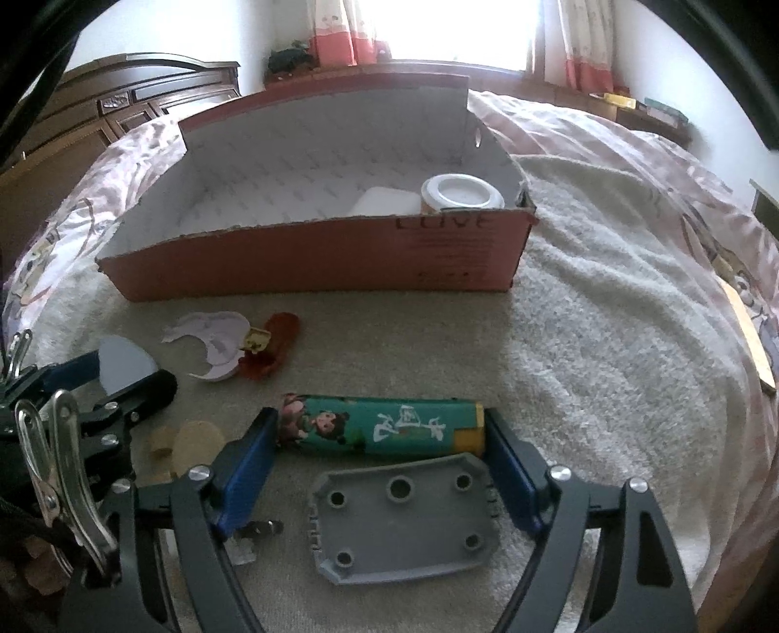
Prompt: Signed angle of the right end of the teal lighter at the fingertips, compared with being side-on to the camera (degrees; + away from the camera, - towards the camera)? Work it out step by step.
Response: Ends: right [484, 428]; left [279, 419]
Axis, left to right (right, down, forward): x=1.00, y=0.01, z=-0.05
Result: -4

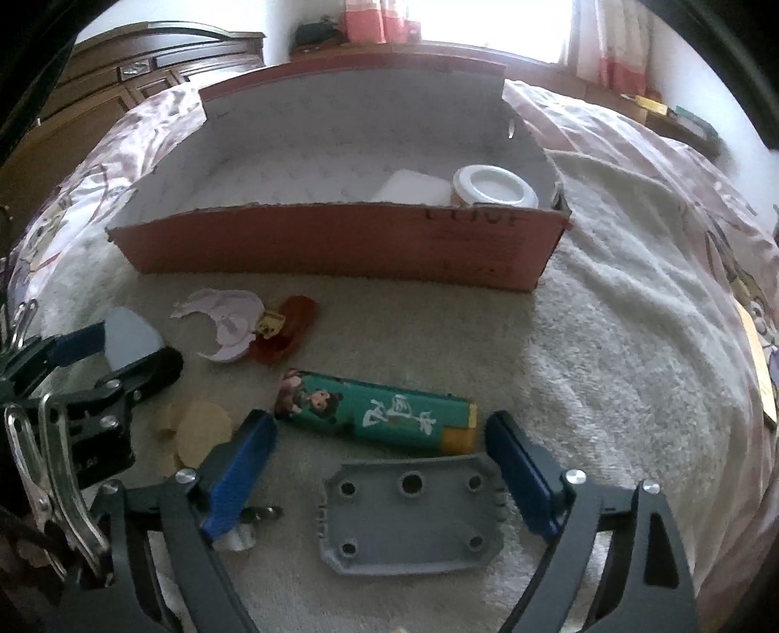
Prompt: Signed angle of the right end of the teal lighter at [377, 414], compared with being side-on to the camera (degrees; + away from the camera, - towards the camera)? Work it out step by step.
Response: Ends: right [477, 430]; left [277, 392]
Axis, left to right (right, down, forward): x=0.98, y=0.15, z=-0.11
Result: -6

